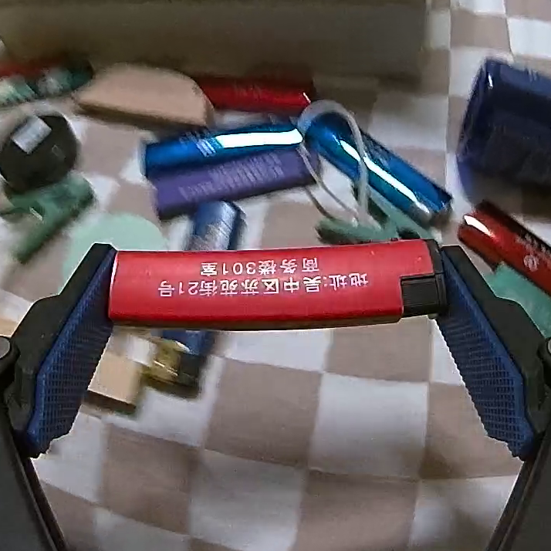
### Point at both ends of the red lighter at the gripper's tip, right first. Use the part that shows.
<447, 280> and <107, 289>

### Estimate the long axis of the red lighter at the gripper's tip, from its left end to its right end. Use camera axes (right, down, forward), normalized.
x=1.00, y=-0.03, z=-0.03

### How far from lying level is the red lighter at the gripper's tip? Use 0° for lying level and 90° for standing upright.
3°

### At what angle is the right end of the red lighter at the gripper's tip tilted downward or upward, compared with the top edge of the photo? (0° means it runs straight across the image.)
up by 2°

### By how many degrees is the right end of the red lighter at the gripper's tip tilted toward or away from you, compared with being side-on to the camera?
toward by 2°

